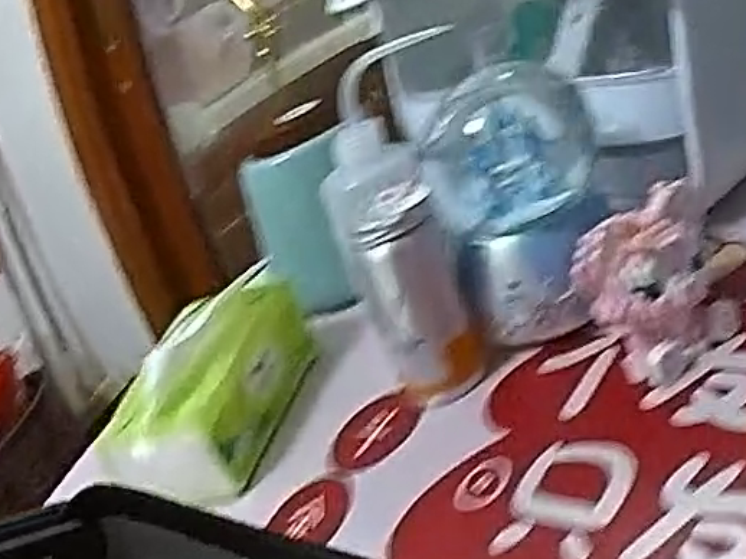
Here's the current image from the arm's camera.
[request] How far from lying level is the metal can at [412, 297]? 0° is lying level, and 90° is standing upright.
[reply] 85 degrees
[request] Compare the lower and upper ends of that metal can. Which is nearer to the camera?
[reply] the upper end
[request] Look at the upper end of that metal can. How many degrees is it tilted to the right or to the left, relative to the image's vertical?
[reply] 20 degrees to the left
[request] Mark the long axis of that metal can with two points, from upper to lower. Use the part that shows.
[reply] [377, 194] and [451, 398]
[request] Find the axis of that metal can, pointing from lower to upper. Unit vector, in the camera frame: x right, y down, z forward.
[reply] [-0.38, -0.87, -0.31]
